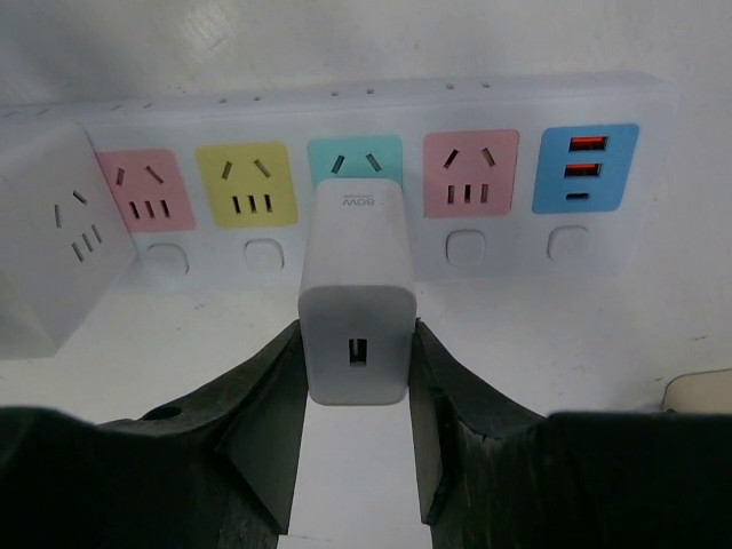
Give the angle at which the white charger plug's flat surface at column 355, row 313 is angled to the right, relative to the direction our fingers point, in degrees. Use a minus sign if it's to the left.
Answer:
3
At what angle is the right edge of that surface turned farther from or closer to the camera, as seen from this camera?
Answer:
0°
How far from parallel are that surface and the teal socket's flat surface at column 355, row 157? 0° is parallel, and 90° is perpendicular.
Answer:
4°
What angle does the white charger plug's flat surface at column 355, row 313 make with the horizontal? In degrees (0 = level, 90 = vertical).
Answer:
4°
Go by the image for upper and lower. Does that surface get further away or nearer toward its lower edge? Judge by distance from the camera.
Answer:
further away
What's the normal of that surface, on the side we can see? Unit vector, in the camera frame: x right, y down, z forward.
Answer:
x=0.02, y=0.61, z=-0.79
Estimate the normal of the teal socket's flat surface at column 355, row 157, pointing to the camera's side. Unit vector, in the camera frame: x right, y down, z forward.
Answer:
x=-0.04, y=0.57, z=-0.82
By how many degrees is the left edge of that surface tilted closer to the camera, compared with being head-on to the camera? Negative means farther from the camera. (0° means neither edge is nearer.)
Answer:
-4
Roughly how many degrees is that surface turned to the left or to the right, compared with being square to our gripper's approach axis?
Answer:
1° left
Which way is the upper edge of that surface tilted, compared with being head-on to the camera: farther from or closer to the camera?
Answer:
closer
